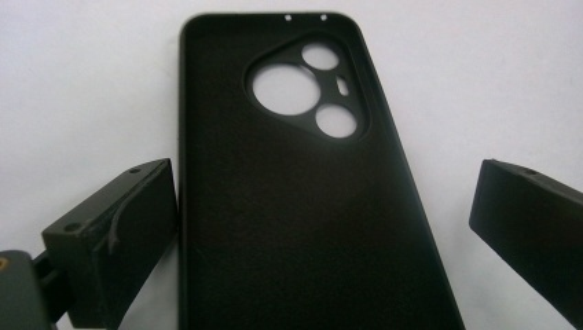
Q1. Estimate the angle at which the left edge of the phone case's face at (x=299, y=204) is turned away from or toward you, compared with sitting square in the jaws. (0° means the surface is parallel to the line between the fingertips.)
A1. 7° toward.

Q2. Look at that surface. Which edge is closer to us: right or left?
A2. Left.

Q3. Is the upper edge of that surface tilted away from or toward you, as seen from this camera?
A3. Away.

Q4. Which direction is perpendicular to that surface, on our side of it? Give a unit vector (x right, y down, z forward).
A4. x=0.12, y=-0.44, z=-0.89

